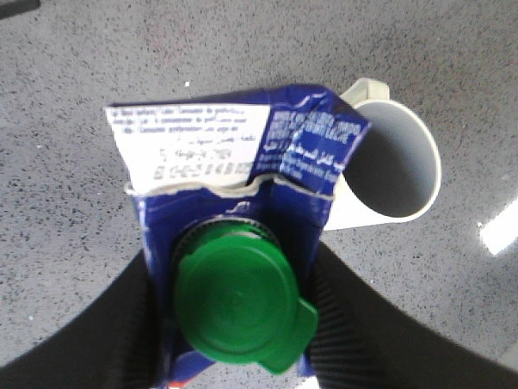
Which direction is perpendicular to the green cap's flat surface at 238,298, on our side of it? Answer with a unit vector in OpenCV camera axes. (0.13, 0.18, -0.98)
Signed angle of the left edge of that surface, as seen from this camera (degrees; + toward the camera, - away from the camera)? 5
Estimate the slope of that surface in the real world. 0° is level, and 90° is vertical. 23°
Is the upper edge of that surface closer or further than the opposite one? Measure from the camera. closer
